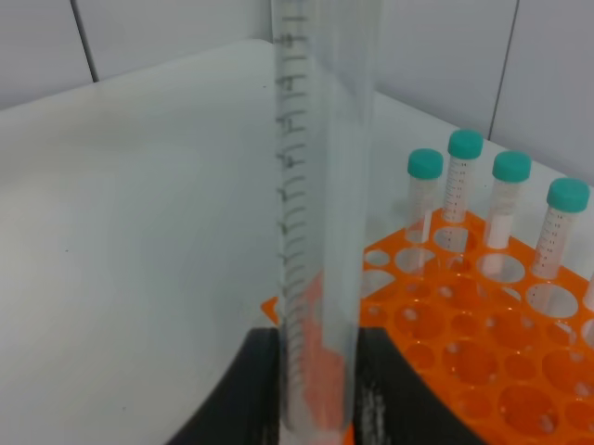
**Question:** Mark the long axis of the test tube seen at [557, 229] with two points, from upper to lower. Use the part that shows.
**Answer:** [573, 179] and [541, 278]

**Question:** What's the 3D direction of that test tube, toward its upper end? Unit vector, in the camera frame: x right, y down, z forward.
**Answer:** [-0.07, -0.74, -0.67]

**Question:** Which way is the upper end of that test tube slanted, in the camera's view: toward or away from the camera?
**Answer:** Toward.

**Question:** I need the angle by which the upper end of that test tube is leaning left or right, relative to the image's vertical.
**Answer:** Right by 18°.

